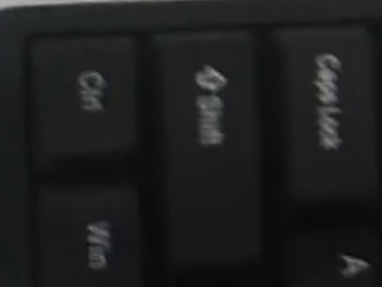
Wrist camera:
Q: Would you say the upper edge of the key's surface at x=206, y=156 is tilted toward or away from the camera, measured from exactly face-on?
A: Away.
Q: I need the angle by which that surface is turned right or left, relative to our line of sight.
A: 14° left.
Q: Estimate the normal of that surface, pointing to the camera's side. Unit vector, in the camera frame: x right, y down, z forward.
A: (-0.26, -0.16, -0.95)
